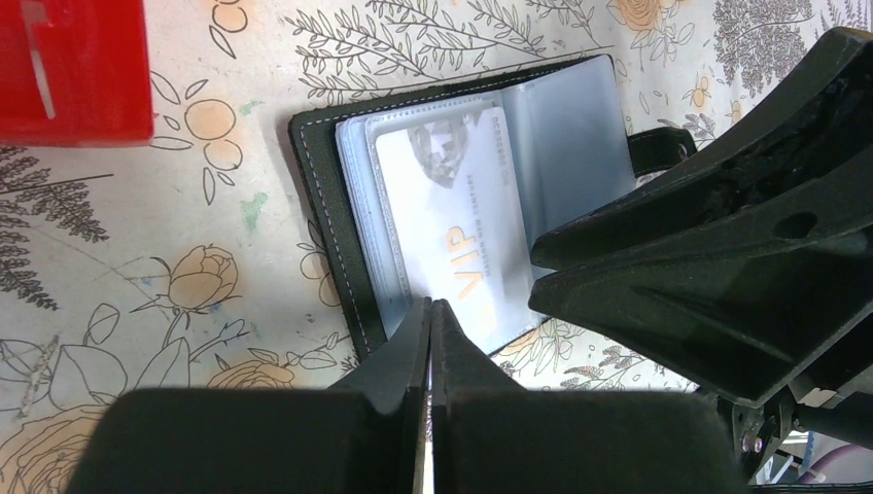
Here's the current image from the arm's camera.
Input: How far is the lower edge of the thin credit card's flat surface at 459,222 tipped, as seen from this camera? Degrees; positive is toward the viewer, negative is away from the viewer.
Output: -1
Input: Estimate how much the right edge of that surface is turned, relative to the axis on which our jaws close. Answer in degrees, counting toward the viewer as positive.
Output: -33
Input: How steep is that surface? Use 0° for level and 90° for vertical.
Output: 1°
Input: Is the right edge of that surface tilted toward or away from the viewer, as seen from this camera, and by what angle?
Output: Away from the viewer by 35°
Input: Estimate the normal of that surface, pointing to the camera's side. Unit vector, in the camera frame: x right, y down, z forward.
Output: [0.54, 0.06, -0.84]
